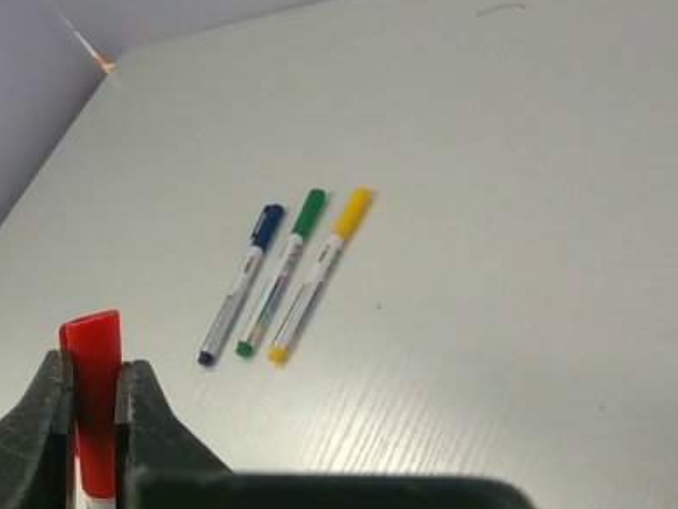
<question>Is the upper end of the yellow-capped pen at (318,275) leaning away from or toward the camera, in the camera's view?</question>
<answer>away</answer>
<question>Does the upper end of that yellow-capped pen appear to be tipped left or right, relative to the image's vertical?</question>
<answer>right</answer>
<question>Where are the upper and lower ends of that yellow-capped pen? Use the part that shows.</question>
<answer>(365,188) and (273,360)</answer>
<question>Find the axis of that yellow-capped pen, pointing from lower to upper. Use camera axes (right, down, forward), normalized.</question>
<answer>x=0.40, y=-0.80, z=0.44</answer>
